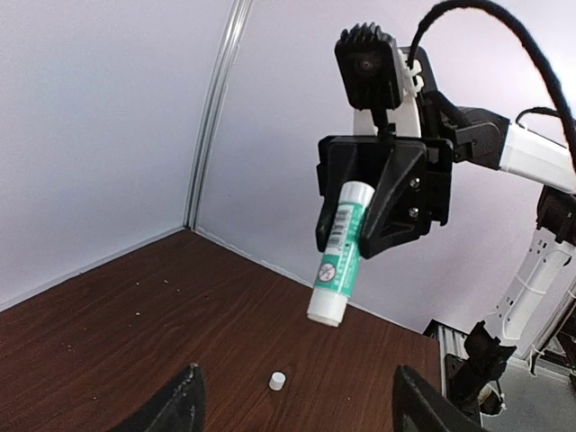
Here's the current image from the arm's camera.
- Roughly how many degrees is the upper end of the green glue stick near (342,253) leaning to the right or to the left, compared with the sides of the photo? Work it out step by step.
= Ends: upper (357,181); lower (324,324)
Result: right by 13°
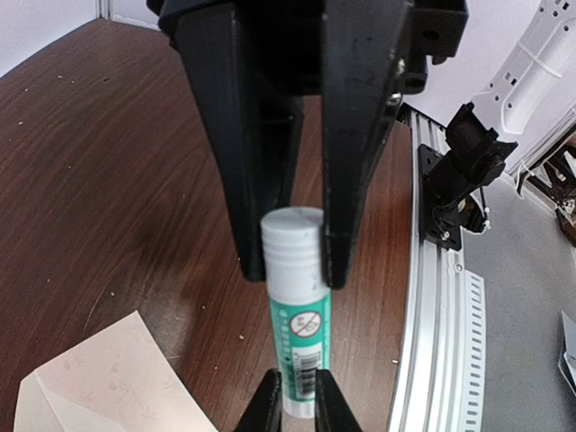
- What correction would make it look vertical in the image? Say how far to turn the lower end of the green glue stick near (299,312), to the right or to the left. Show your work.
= Ends: lower (303,418); upper (295,207)
Result: turn it left by 2°
